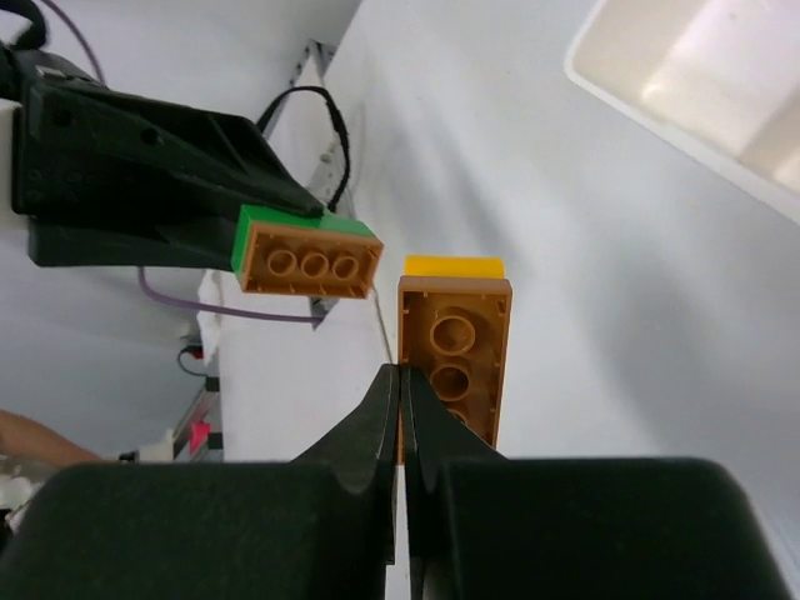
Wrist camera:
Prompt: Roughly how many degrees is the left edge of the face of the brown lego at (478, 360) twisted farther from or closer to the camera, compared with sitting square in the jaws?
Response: 7° farther from the camera

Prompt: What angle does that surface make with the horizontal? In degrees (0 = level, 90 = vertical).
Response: 54°

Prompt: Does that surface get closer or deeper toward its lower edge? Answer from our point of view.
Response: deeper

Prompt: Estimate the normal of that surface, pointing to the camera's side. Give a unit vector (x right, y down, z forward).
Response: [-0.13, 0.32, -0.94]

